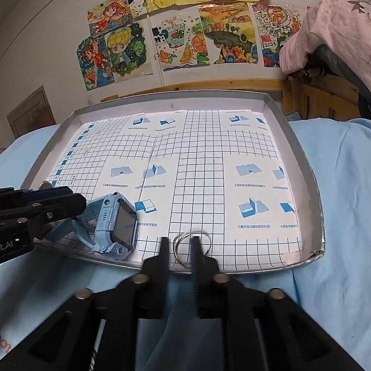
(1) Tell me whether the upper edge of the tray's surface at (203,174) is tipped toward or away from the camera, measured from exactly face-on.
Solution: Away.
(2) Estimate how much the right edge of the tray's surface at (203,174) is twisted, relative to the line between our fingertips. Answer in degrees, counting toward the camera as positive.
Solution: 7
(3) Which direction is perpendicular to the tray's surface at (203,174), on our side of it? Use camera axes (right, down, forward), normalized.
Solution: [-0.09, -0.63, -0.77]
